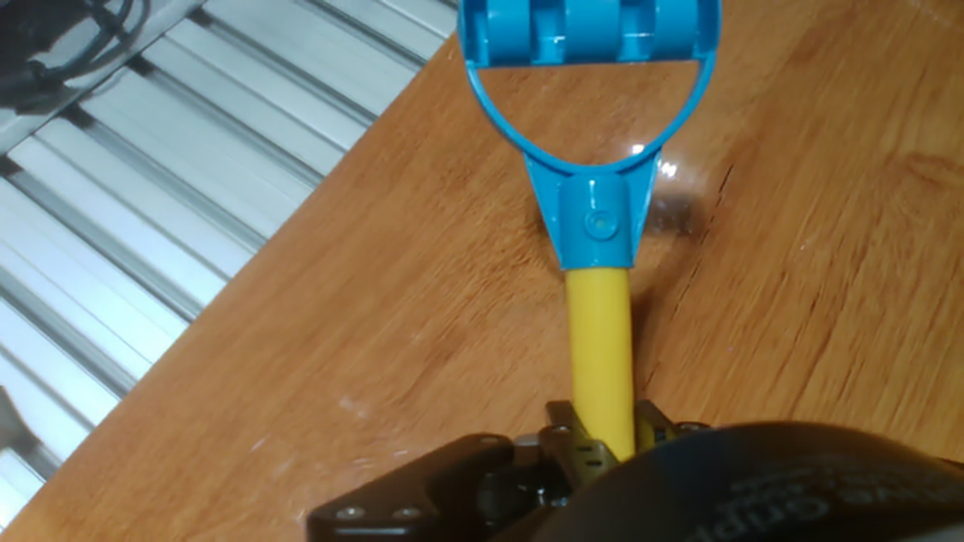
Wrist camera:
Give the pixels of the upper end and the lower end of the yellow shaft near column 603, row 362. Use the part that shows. column 596, row 267 and column 611, row 460
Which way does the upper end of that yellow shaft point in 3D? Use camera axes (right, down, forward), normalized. [-0.06, -1.00, 0.06]
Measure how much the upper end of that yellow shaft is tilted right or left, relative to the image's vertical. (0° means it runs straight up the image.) 4 degrees left.
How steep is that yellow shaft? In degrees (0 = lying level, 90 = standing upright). 20 degrees.
